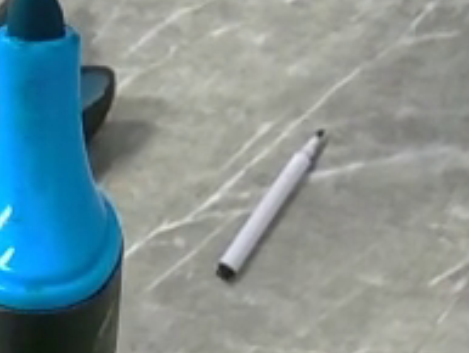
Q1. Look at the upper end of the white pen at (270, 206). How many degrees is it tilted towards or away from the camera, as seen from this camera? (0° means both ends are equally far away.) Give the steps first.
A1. Ends: upper (323, 131); lower (220, 277)
Axis, lower to upper (right, down, forward): x=0.54, y=-0.76, z=0.37
Result: 22° away from the camera

